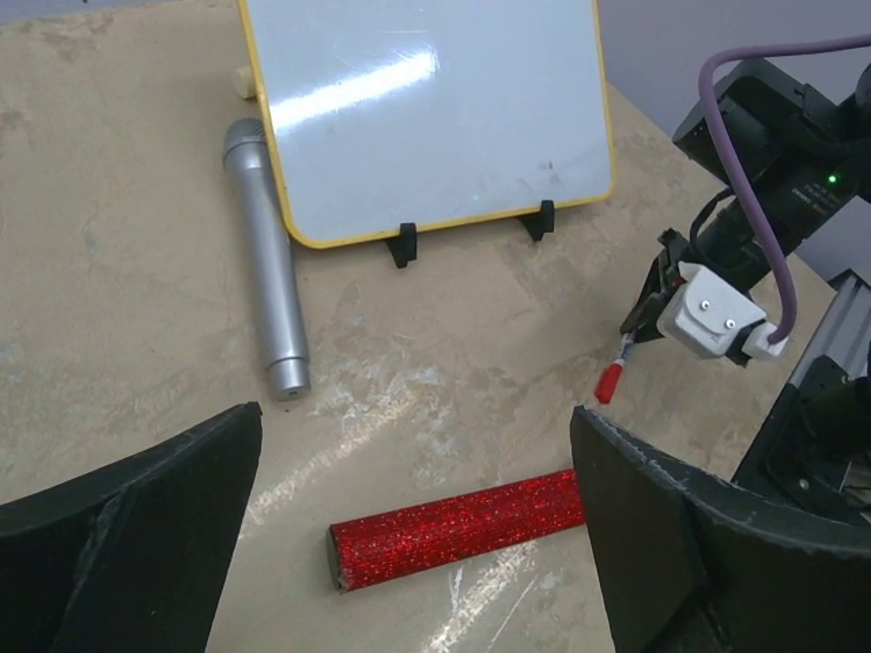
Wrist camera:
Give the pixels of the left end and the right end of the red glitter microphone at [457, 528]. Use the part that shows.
[329, 564] and [581, 493]

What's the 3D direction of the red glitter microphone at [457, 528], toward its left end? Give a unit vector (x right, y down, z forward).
(-0.91, 0.09, -0.40)

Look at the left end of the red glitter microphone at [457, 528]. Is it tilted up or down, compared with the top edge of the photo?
down

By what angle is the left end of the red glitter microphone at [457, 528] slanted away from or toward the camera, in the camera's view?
toward by 23 degrees

